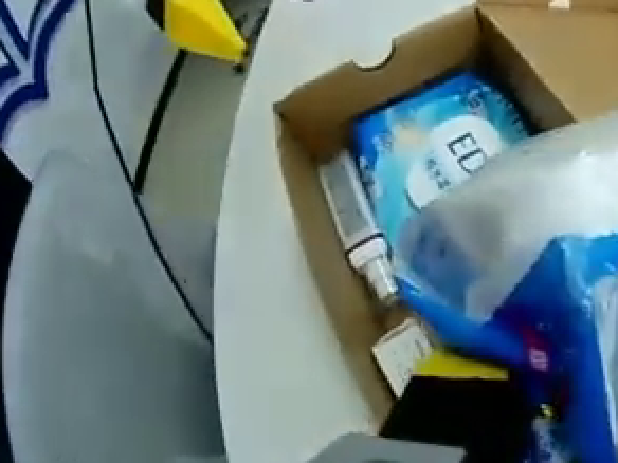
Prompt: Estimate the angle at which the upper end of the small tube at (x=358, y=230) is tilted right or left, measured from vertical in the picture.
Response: left by 23°

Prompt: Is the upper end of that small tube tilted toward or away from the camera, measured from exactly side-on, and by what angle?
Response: away by 29°

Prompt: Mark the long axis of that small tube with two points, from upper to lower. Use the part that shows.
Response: (x=331, y=157) and (x=391, y=301)

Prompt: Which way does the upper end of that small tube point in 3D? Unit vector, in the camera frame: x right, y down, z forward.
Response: x=-0.28, y=-0.82, z=0.50

